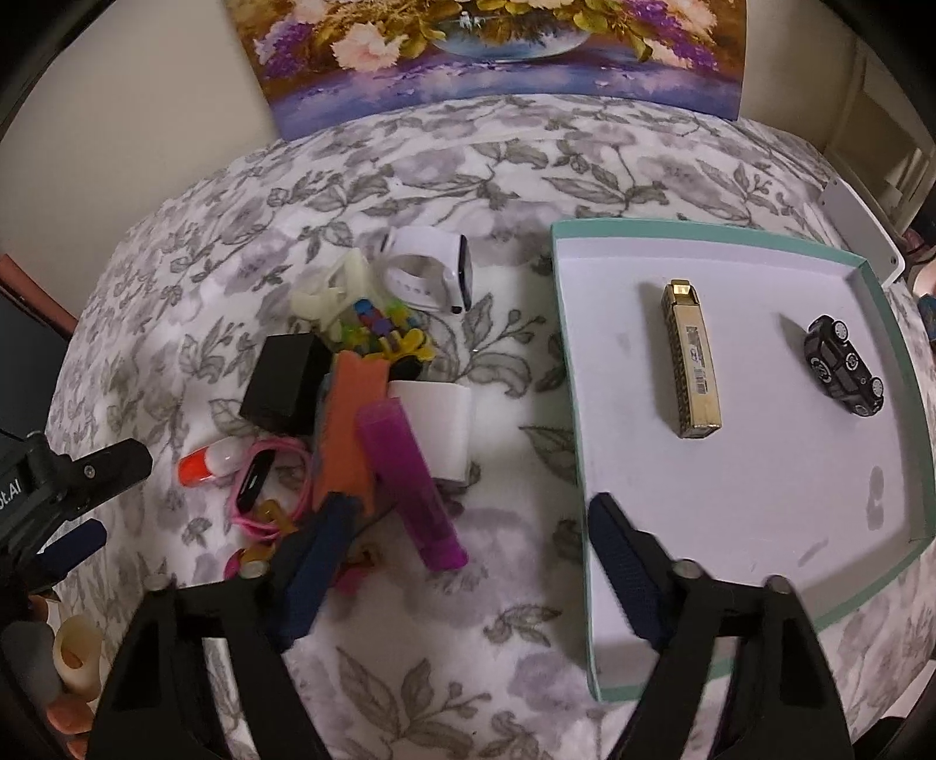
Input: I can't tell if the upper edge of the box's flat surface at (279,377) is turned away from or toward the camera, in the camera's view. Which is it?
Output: Away from the camera
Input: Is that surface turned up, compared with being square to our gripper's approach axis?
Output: Yes
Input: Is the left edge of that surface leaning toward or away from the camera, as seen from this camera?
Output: Away from the camera
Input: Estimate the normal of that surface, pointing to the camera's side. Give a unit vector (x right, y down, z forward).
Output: [-0.12, -0.45, -0.89]
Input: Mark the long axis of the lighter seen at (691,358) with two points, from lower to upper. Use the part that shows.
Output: (700,438) and (675,278)
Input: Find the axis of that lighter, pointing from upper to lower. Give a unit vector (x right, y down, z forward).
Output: [-0.10, 0.92, -0.37]
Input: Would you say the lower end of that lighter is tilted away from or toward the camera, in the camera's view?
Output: Toward the camera
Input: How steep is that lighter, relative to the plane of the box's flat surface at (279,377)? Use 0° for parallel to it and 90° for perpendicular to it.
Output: 4 degrees
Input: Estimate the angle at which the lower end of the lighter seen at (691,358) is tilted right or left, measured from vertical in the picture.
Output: Right by 9 degrees
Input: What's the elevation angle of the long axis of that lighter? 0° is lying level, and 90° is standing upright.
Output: 0 degrees
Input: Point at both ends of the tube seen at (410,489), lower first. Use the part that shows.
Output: (454,572) and (370,404)
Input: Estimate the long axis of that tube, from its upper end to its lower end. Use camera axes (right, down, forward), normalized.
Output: [0.34, 0.91, 0.24]
